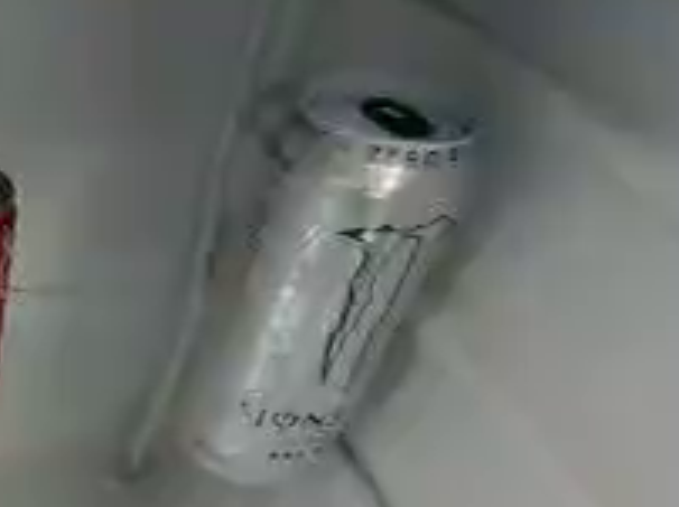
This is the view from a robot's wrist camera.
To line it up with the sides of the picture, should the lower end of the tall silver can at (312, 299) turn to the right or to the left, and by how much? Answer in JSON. {"turn": "right", "degrees": 29}
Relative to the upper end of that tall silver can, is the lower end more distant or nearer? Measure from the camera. More distant
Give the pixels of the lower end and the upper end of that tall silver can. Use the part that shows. (216, 473) and (423, 95)
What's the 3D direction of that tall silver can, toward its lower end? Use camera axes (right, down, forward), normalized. (-0.37, 0.82, 0.43)
